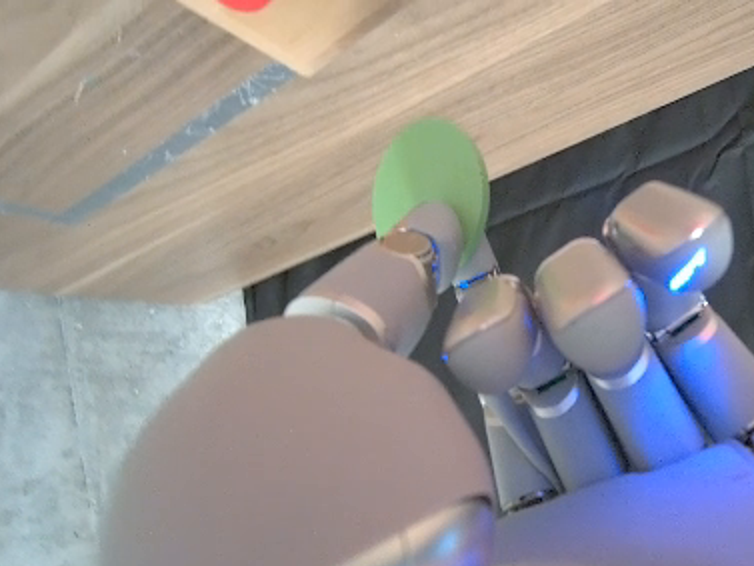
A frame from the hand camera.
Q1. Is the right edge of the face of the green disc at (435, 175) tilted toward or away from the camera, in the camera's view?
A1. Toward

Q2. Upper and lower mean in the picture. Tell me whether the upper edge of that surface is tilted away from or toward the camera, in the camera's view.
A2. Away

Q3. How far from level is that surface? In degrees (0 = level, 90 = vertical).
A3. 89 deg

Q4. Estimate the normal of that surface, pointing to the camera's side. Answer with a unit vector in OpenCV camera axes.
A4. (-0.67, -0.12, -0.74)

